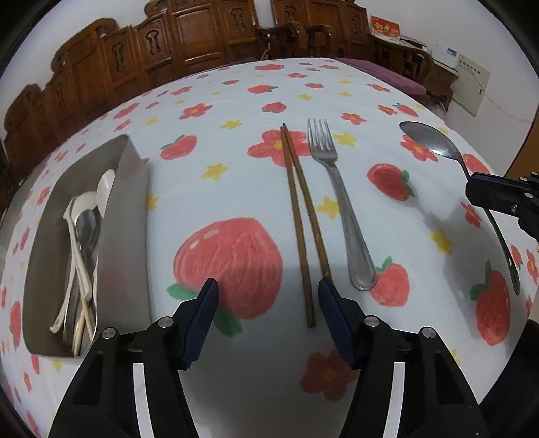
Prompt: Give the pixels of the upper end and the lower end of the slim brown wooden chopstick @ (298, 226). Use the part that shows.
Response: (281, 127) and (311, 327)

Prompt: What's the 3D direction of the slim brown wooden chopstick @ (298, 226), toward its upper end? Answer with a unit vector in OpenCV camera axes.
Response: (-0.05, -0.82, 0.57)

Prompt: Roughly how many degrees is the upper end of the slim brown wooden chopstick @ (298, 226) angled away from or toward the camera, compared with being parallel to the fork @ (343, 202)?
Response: 0 degrees

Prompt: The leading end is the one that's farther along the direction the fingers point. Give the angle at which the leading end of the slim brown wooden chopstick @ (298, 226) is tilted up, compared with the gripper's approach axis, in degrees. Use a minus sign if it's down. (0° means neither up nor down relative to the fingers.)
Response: 43

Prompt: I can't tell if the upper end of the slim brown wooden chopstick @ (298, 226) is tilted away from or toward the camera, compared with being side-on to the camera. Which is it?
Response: Away from the camera

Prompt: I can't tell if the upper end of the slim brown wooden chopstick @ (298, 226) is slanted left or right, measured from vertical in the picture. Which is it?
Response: Left

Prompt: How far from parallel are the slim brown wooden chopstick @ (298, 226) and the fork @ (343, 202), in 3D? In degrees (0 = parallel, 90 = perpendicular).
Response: 0 degrees

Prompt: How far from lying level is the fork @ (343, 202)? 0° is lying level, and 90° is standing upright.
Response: 0 degrees

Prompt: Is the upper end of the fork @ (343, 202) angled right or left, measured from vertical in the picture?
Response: Left

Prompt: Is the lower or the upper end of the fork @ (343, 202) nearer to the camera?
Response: The lower end

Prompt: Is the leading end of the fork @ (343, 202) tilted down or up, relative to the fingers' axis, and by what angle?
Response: 42 degrees up

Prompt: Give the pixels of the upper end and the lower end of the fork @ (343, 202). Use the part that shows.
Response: (310, 118) and (366, 290)

